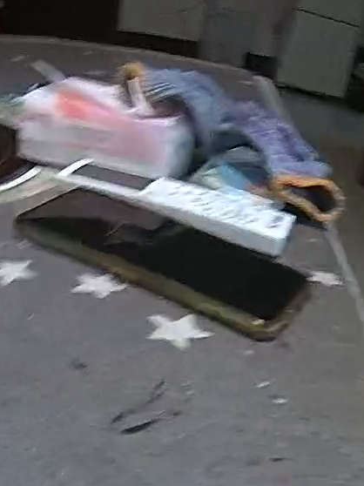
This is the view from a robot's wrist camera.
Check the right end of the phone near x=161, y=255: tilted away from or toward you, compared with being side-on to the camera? Toward
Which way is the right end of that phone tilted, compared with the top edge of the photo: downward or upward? Down
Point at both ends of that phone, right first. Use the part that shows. x=297, y=317 and x=22, y=200
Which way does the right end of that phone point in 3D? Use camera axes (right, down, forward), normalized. (0.86, 0.36, -0.35)
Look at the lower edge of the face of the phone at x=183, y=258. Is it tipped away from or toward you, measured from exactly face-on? Toward
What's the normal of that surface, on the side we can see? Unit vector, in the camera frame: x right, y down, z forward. (0.18, -0.87, -0.46)
